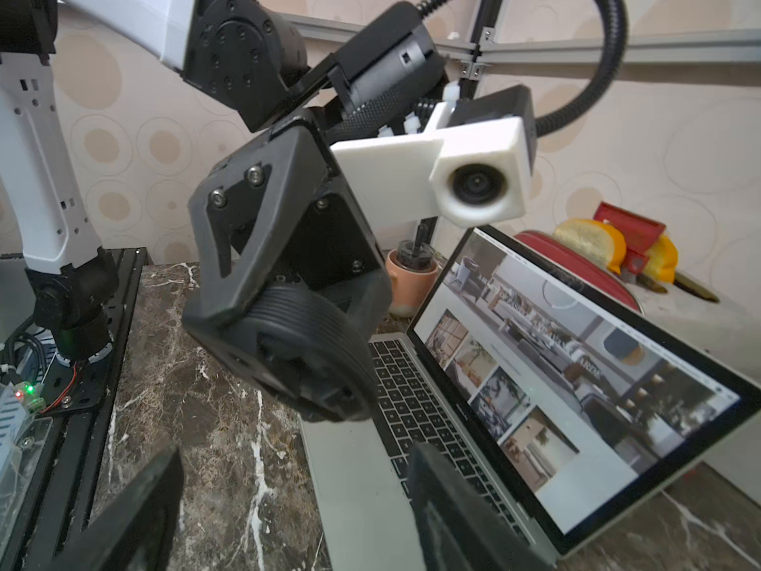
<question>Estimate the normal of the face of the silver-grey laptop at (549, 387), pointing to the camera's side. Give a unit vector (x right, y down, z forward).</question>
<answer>(-0.80, -0.18, -0.57)</answer>
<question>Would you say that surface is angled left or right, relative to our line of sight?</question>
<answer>left</answer>
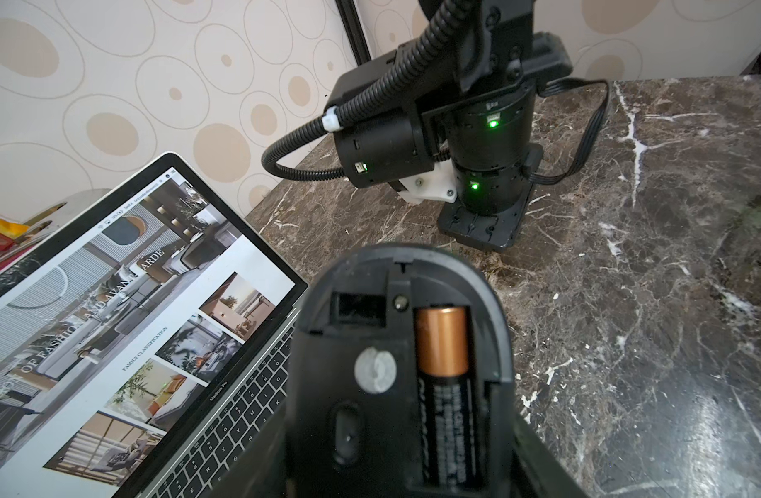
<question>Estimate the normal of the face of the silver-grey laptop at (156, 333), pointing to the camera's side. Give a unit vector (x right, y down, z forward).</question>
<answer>(0.61, 0.12, -0.79)</answer>
